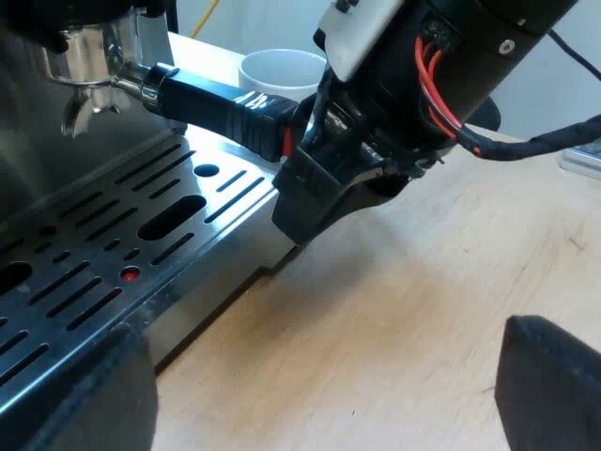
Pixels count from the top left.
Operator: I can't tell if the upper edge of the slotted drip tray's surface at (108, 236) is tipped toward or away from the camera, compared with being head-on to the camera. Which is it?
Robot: Away
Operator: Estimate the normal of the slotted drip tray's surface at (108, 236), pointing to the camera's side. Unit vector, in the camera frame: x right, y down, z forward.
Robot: x=0.05, y=-0.79, z=-0.62
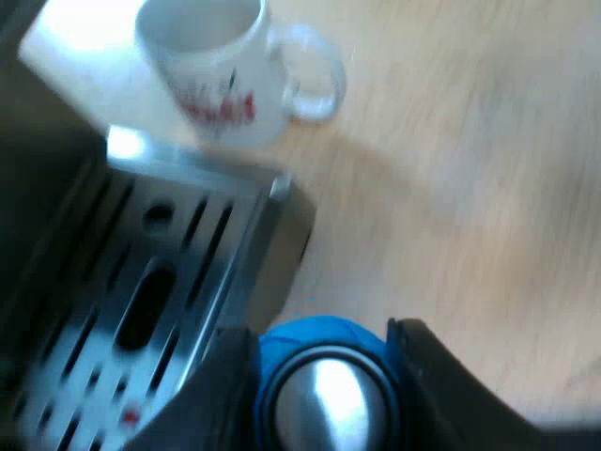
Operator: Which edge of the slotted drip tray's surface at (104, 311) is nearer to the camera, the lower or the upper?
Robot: Lower
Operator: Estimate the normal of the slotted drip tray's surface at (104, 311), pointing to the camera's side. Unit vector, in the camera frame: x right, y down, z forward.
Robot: x=-0.16, y=-0.44, z=-0.89
